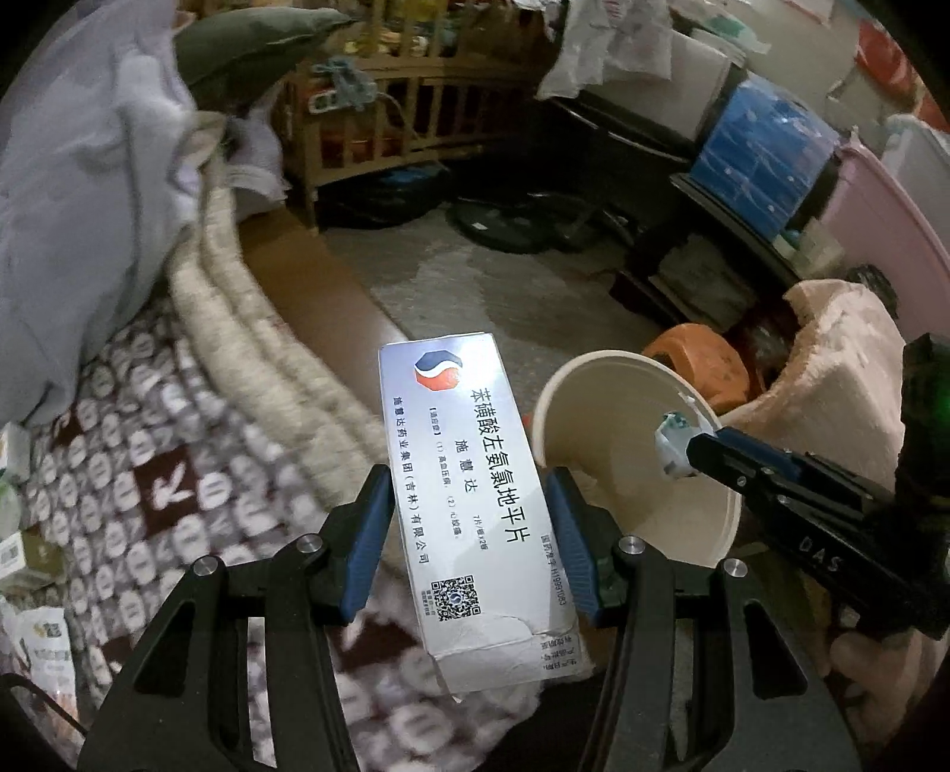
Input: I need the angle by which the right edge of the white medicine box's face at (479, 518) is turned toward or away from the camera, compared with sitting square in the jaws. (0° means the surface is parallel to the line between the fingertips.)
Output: 1 deg away
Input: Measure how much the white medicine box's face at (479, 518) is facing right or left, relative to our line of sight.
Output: 4 deg right
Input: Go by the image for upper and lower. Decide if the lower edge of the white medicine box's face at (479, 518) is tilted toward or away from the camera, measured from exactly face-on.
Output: toward
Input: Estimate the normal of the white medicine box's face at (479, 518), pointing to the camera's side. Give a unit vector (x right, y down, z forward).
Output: [0.05, -0.52, -0.85]
